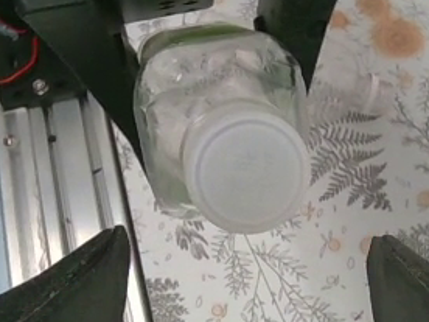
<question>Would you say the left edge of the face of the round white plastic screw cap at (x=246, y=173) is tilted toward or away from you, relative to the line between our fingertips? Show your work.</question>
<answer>Normal (right, down, forward): [0.10, 0.20, -0.97]
Line between the fingertips: [1.00, 0.00, -0.07]
Result: toward</answer>
